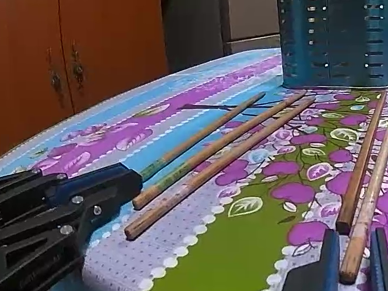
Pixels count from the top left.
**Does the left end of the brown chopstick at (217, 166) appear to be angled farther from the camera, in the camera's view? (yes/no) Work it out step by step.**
Ends: left (126, 238); right (314, 99)
Axis, right to left (right, down, forward): [-0.67, 0.40, -0.62]
Result: no

